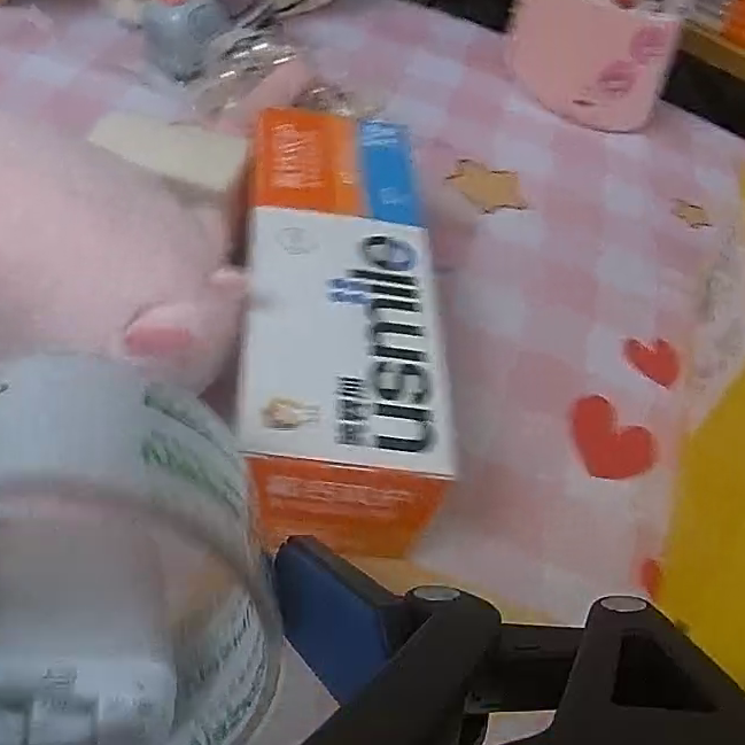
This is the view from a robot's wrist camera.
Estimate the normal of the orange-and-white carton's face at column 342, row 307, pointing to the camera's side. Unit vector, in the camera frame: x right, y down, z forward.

[0.24, -0.64, -0.73]

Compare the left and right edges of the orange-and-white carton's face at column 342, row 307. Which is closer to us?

Left.

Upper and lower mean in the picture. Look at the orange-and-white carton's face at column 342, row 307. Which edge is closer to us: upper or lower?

Lower.

